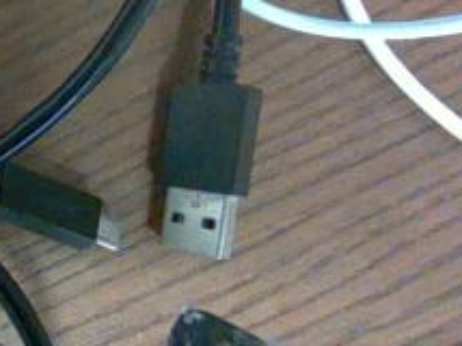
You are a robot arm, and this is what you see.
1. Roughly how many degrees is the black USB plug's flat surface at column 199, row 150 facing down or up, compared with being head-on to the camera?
5° up
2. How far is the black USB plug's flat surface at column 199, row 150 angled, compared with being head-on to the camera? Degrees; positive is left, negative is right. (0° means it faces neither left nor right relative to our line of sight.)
18
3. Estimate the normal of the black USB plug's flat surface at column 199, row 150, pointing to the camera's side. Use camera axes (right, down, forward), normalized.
(-0.27, -0.06, -0.96)
